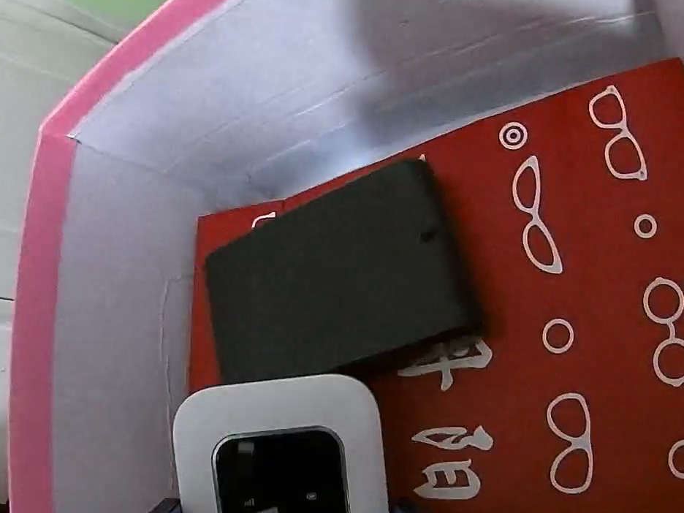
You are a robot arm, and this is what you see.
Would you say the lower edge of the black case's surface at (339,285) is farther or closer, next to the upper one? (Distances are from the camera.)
Closer.
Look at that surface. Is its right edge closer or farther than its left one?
Closer.
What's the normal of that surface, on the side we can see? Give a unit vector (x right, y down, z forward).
x=-0.54, y=-0.24, z=-0.81
